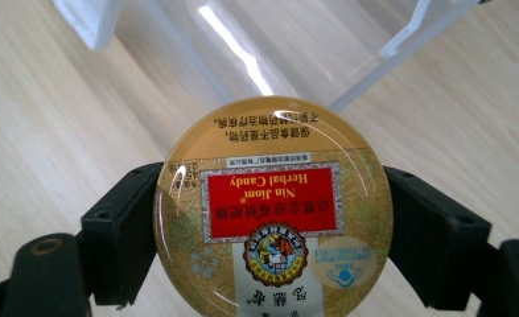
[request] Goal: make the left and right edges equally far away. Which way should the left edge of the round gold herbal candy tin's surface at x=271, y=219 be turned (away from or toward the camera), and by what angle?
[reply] Turn it 5 degrees away from the camera
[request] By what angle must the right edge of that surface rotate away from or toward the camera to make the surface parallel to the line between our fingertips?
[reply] Turn it 2 degrees away from the camera
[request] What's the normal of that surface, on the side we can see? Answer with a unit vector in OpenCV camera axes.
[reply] [0.05, -0.08, -1.00]
